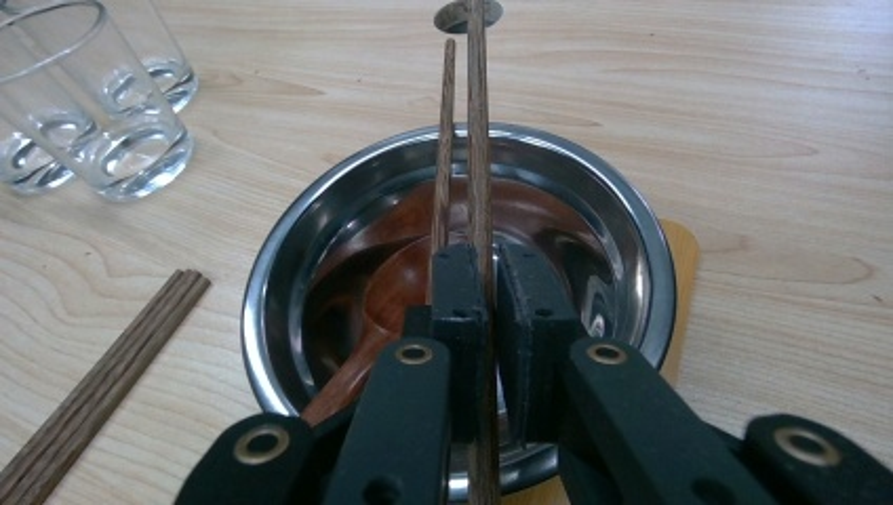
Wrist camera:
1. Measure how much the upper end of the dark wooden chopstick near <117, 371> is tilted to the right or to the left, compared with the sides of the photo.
to the right by 39°
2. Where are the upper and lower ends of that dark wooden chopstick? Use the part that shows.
<197, 272> and <7, 503>
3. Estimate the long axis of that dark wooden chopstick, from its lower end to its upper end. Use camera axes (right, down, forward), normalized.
(0.40, -0.79, 0.47)
